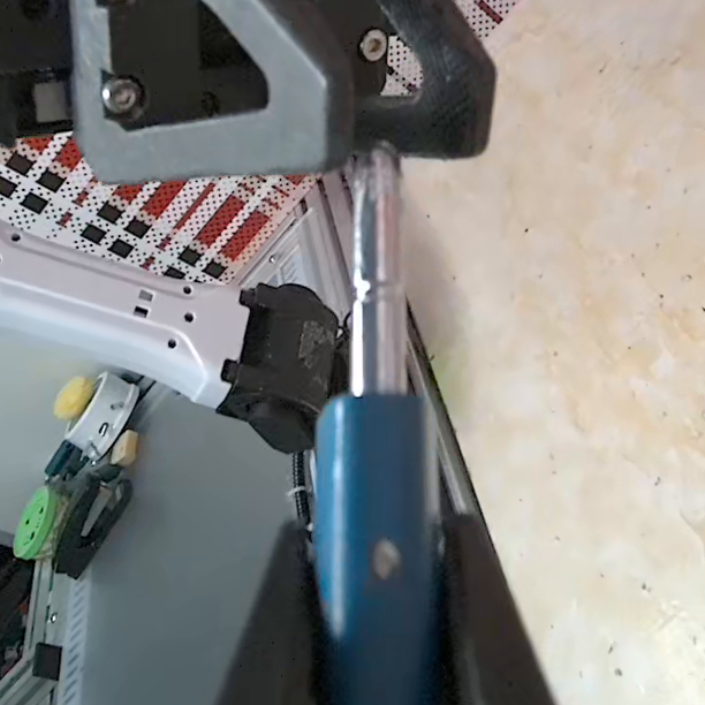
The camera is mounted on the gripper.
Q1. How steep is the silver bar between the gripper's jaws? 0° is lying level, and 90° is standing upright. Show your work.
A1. Ends: upper <374, 144>; lower <383, 395>
Axis, lower to upper (right, down, forward): [-0.02, -0.93, 0.37]
Up: [-0.73, -0.36, -0.58]
Result: 7 degrees

